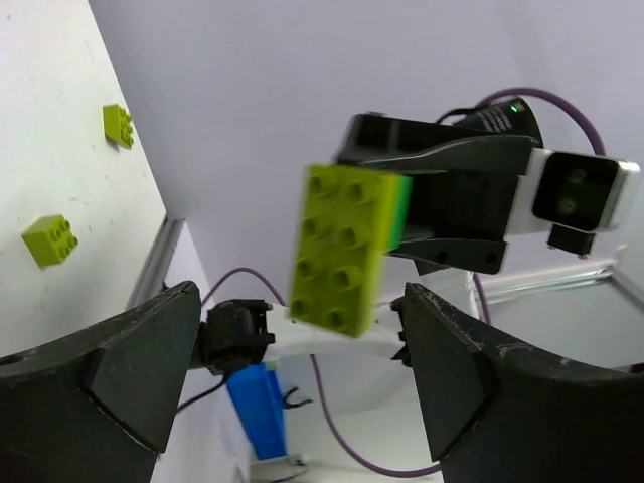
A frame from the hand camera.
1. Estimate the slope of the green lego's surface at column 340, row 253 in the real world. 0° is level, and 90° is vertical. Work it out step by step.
Normal (right, down, forward): (-0.37, 0.12, -0.92)
Up: (0.99, -0.16, 0.04)
Result: 65 degrees
